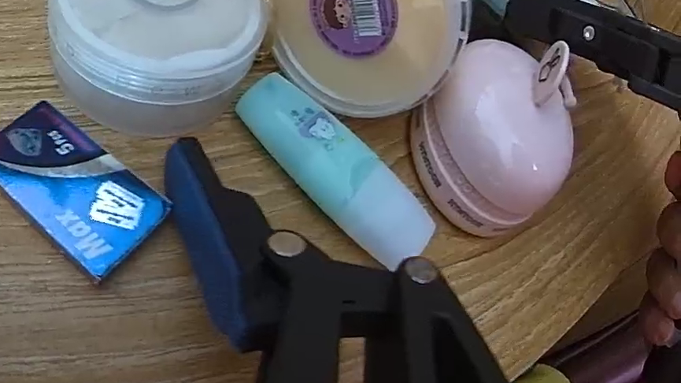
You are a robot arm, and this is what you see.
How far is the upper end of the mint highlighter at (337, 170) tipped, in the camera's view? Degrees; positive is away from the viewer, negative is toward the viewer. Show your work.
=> Ends: upper (250, 85); lower (418, 257)
Axis, lower to upper (right, down, forward): x=-0.71, y=-0.70, z=0.00
Result: 2
